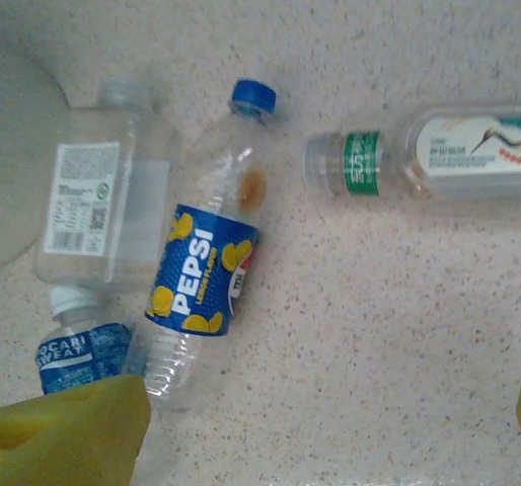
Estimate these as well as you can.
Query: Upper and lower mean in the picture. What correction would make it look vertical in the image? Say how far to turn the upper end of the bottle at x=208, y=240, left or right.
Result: turn it 17° left
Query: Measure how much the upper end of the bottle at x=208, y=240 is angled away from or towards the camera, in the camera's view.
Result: 3° away from the camera
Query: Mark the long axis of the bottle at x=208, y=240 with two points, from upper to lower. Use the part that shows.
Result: x=258, y=83 and x=156, y=407
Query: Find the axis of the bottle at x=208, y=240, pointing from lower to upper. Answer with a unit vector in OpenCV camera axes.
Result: (0.28, -0.96, 0.08)
